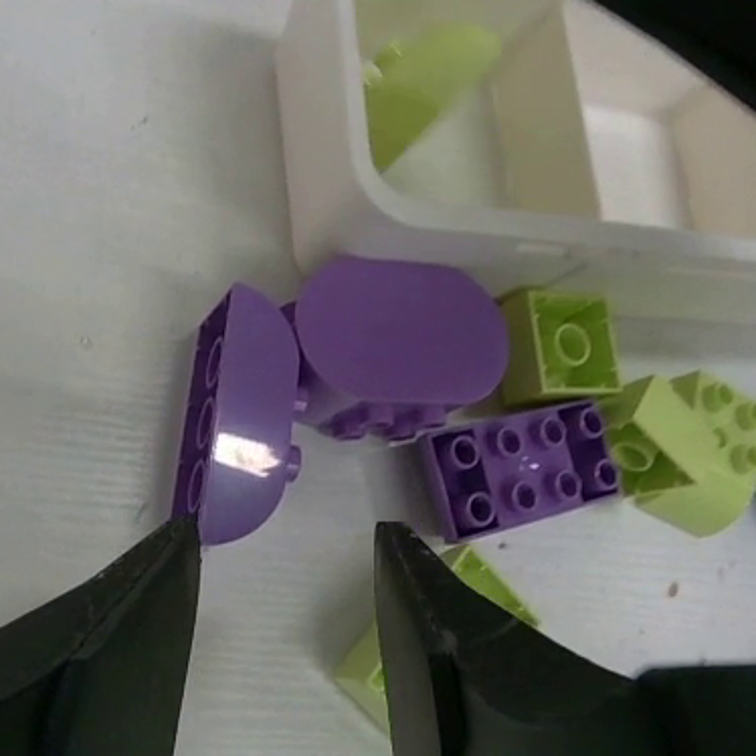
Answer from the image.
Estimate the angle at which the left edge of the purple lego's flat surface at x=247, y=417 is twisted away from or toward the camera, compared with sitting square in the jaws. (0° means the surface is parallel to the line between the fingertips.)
Toward by 23 deg.
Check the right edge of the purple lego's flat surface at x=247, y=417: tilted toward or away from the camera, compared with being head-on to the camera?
Away.
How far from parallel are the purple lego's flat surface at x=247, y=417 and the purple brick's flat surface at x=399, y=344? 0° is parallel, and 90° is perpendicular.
2 deg.
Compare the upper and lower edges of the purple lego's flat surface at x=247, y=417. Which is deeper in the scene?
Upper.
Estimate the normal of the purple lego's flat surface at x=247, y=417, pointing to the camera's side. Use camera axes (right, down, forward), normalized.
(0.44, -0.29, -0.85)
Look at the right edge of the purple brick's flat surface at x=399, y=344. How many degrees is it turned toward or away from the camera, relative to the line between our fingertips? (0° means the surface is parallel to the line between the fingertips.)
Away by 23 deg.
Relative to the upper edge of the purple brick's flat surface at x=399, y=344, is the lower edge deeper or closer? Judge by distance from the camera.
Closer.
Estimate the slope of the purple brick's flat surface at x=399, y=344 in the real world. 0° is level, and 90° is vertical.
1 deg.
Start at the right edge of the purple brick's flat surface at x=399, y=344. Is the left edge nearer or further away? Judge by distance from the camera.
Nearer.
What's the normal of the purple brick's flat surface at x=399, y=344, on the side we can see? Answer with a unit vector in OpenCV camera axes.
(0.45, -0.25, -0.86)
